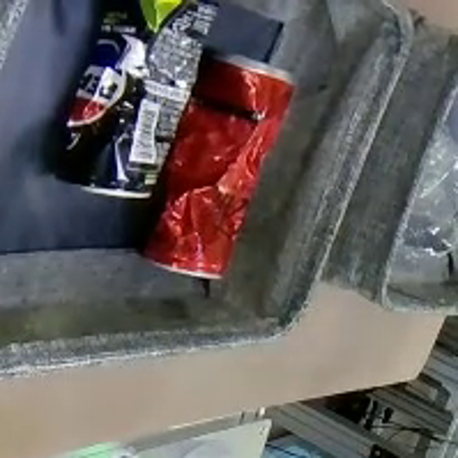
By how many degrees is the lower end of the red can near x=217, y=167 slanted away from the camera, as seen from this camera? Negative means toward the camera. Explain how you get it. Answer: Ends: lower x=185, y=274; upper x=254, y=61
Axis, upper to lower (right, down, forward): x=-0.27, y=0.96, z=0.08
Result: 1
